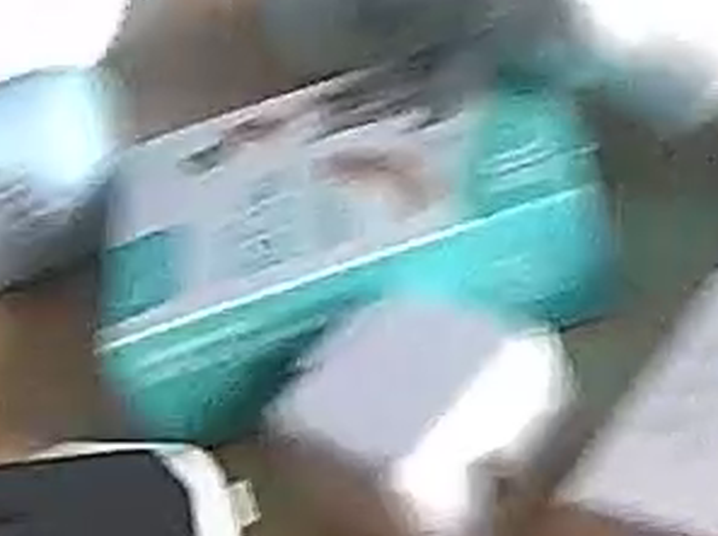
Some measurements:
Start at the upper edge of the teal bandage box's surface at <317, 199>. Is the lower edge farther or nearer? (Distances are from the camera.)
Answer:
nearer
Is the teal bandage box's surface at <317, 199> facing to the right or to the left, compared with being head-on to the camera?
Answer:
left
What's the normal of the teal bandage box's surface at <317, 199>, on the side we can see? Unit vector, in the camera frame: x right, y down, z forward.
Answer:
[-0.35, -0.73, -0.58]
